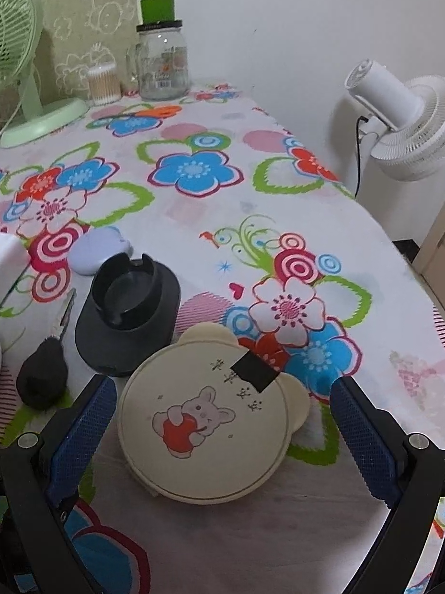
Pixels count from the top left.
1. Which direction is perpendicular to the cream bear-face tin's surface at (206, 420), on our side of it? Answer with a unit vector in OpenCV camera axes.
x=-0.03, y=-0.58, z=-0.81
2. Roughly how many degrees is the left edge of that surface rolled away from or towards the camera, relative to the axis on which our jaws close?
2° away from the camera
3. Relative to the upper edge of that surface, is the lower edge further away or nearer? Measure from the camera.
Nearer
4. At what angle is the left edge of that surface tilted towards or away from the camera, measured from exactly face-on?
4° away from the camera
